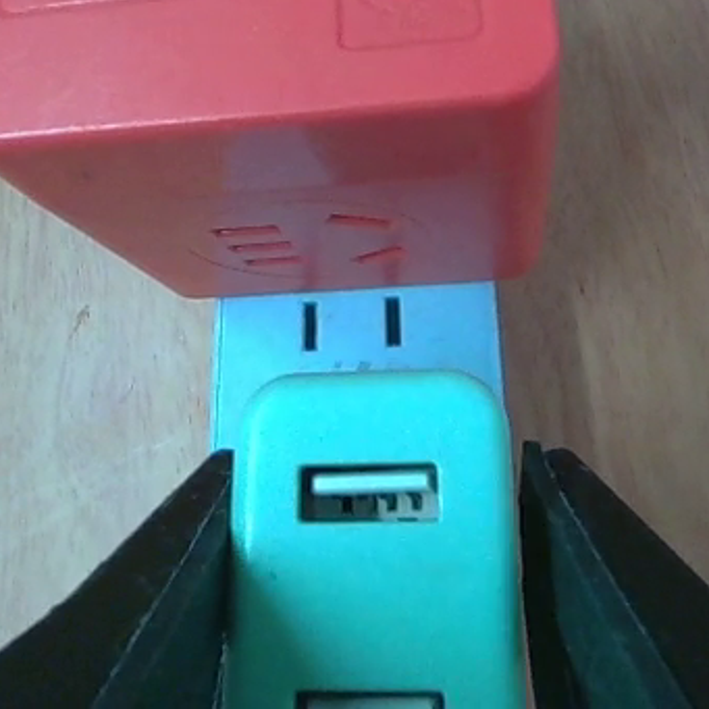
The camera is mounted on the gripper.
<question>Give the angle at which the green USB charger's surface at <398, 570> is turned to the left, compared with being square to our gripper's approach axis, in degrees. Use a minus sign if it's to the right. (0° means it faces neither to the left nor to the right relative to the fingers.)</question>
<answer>9</answer>
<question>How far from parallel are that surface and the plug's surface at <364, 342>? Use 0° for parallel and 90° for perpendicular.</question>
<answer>1 degree</answer>
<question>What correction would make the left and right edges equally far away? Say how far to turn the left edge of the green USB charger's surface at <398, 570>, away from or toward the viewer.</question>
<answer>turn it toward the viewer by 6 degrees</answer>
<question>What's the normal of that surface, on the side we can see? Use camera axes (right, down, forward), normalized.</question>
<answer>(-0.16, -0.10, -0.98)</answer>
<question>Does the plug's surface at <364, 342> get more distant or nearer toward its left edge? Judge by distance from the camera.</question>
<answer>more distant</answer>
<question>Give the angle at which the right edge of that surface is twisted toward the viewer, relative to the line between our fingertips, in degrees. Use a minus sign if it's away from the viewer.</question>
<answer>7</answer>
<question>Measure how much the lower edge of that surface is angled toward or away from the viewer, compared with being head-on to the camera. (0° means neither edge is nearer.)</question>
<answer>toward by 6 degrees</answer>
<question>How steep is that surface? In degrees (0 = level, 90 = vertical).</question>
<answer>5 degrees</answer>
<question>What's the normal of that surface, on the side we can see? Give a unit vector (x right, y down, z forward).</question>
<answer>(-0.17, -0.09, -0.98)</answer>
